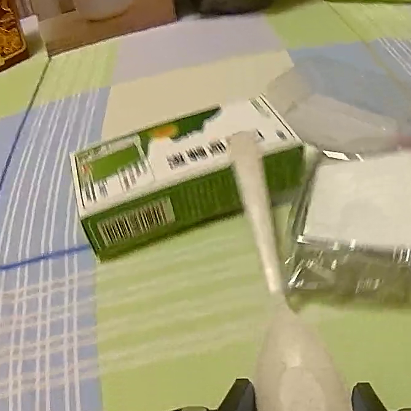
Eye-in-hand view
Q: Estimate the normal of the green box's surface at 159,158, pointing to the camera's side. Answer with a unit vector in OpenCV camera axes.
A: (-0.14, -0.69, -0.71)
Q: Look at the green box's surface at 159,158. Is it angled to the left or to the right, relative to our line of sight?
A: Left
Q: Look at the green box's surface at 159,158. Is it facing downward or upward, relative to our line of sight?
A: Up
